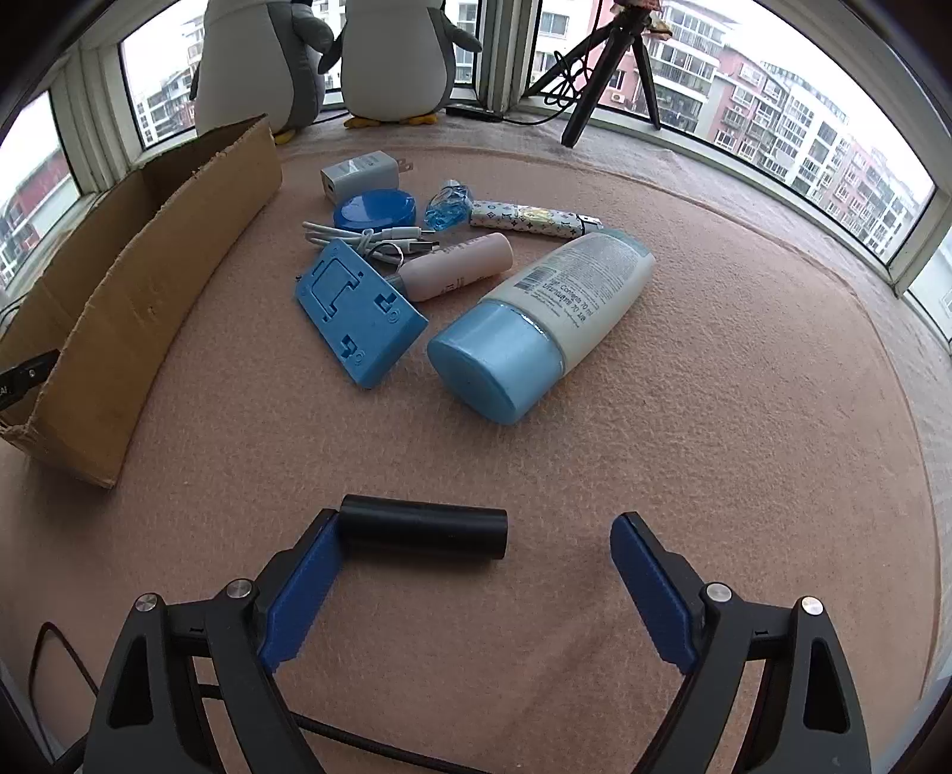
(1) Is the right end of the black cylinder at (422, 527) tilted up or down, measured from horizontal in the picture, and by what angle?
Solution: 8 deg down.
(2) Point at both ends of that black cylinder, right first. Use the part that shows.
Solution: (507, 536) and (338, 514)
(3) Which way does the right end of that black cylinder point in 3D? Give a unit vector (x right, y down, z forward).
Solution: (0.99, 0.11, -0.01)
